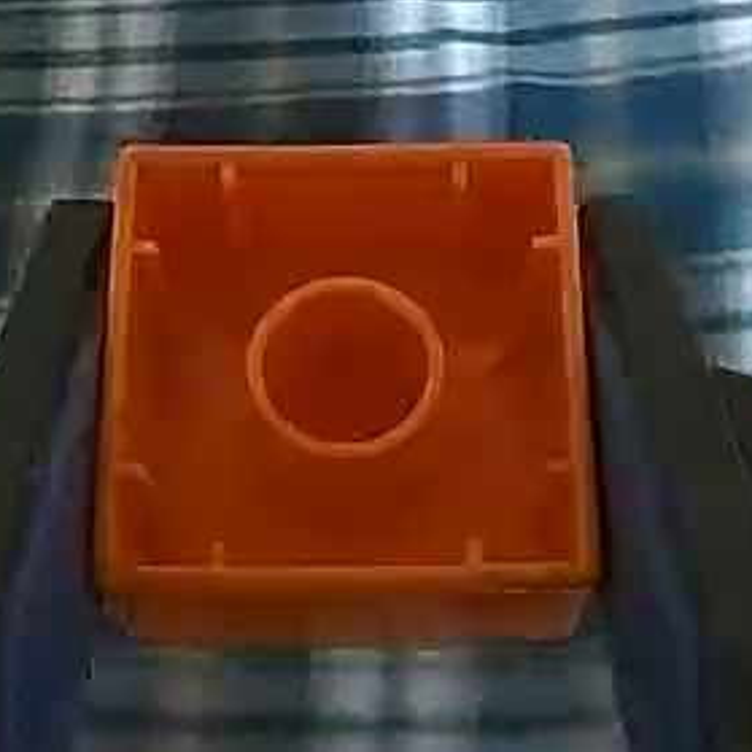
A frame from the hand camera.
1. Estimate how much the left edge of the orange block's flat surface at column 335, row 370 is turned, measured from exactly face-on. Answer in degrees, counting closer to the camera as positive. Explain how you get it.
Normal (right, down, forward): [-0.03, -0.30, -0.95]
Result: -3
